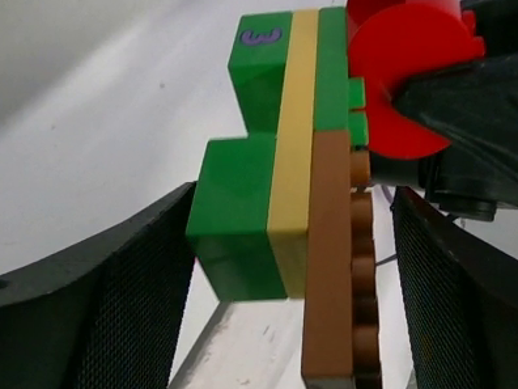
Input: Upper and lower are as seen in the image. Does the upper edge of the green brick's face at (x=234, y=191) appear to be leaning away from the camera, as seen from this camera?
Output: Yep
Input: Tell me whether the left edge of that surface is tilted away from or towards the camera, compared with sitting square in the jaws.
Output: Away from the camera
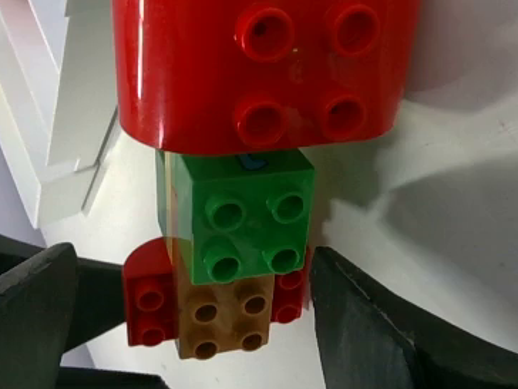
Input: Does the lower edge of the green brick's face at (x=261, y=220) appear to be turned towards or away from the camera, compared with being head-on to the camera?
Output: Away from the camera
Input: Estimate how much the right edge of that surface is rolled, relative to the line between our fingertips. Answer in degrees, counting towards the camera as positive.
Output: -10
